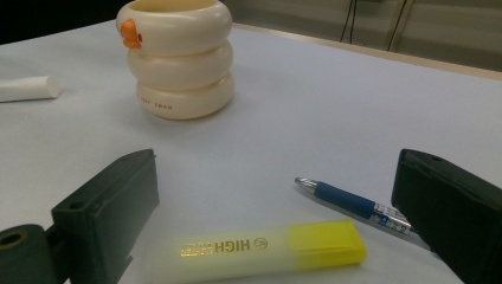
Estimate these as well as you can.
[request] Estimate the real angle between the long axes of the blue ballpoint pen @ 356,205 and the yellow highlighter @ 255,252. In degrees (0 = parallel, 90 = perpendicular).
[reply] 37°
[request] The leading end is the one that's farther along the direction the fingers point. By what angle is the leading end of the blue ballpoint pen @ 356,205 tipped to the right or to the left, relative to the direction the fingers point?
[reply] Left by 60°
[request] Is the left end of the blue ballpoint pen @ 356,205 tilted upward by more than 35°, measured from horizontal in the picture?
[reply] No
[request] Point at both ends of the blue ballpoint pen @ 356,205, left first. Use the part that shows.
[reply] 295,179 and 433,239
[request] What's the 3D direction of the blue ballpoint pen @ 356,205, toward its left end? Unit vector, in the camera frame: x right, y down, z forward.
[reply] [-0.85, -0.34, 0.40]
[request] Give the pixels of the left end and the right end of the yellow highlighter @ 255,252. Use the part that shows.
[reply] 144,262 and 363,242
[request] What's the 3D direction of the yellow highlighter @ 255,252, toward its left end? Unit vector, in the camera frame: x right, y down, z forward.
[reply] [-1.00, 0.06, -0.08]
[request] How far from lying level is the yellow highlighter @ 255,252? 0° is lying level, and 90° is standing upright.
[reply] 0°
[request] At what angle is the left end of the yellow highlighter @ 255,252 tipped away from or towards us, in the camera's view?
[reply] Towards by 4°
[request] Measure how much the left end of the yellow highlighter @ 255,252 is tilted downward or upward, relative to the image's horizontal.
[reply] Down by 5°
